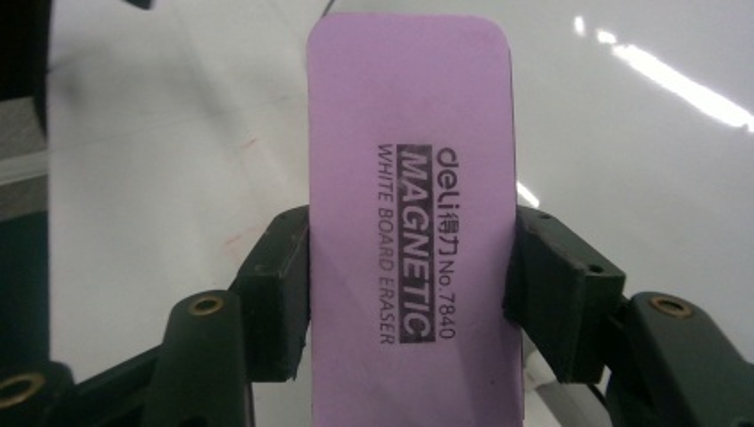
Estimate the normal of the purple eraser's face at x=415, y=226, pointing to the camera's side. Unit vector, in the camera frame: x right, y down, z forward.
x=0.04, y=-0.04, z=-1.00
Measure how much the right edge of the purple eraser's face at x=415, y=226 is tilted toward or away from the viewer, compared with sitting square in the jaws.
Away from the viewer by 2 degrees.
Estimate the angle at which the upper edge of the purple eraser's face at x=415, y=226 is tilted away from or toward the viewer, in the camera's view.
0 degrees.
